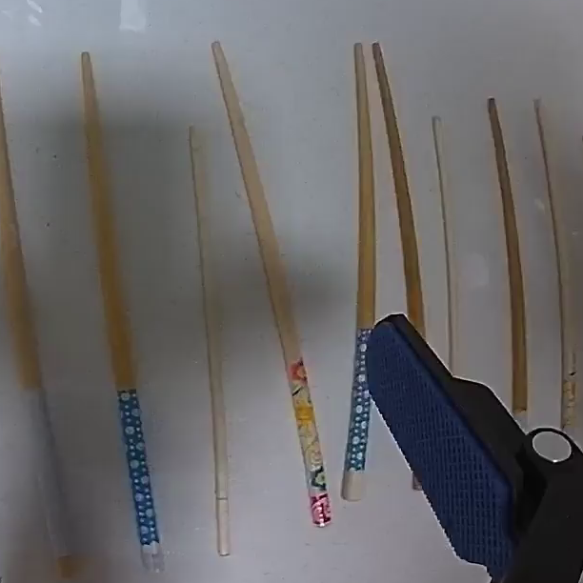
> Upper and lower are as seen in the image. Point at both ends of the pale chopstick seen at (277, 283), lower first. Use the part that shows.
(324, 525) and (214, 42)
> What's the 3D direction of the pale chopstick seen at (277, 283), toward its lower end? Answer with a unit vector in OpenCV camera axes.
x=0.23, y=0.96, z=-0.14
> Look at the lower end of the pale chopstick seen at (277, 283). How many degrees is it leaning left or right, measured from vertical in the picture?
13 degrees right
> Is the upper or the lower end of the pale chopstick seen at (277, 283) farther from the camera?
upper
